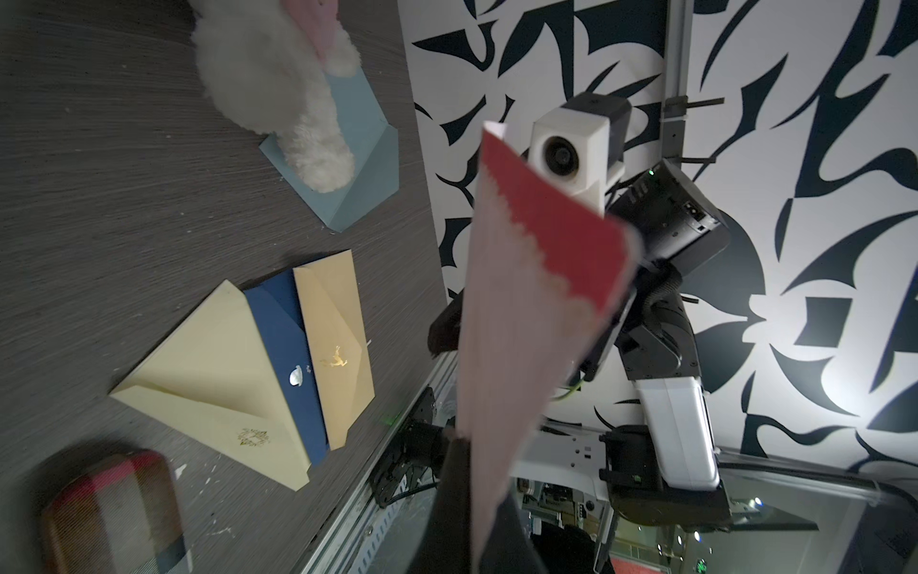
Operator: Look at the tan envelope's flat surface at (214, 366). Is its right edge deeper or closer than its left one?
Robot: Deeper
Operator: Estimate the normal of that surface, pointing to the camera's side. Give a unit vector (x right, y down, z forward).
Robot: (0.92, 0.00, -0.38)
